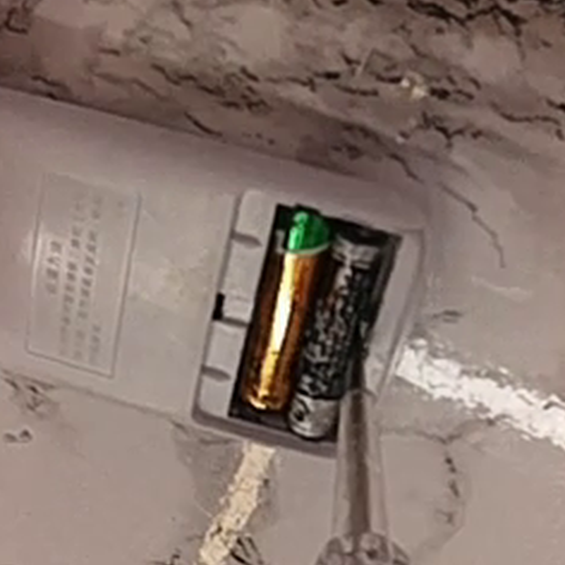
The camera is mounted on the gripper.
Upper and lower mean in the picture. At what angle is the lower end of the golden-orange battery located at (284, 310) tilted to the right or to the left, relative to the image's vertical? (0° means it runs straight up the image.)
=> 14° left
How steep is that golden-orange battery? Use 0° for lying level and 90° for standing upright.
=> 1°
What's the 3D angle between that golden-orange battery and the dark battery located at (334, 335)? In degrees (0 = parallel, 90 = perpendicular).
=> 1°
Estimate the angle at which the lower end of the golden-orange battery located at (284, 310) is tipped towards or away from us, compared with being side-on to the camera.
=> 29° away
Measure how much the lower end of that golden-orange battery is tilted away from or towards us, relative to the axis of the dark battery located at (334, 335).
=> 1° away
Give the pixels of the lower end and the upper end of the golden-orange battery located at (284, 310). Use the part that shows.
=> (258, 410) and (310, 210)
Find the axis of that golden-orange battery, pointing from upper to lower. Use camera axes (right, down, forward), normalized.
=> [-0.22, 0.87, 0.44]
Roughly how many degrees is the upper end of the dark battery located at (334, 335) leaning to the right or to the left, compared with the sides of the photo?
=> 17° right
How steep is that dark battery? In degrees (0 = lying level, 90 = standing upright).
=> 0°
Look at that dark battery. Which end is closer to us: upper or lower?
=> Upper
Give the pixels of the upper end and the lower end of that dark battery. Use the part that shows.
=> (364, 234) and (303, 437)
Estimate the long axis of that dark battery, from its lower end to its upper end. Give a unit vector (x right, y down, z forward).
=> [0.23, -0.88, -0.42]
